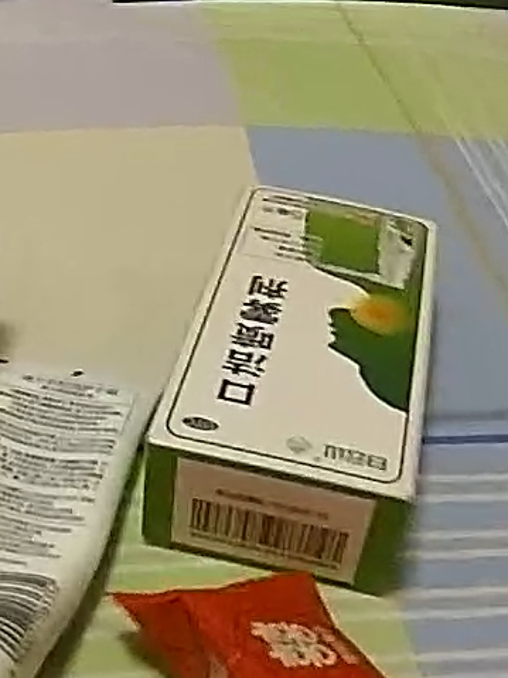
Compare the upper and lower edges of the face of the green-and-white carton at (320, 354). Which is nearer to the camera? Lower
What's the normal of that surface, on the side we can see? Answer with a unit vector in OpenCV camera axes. [0.12, -0.78, -0.61]
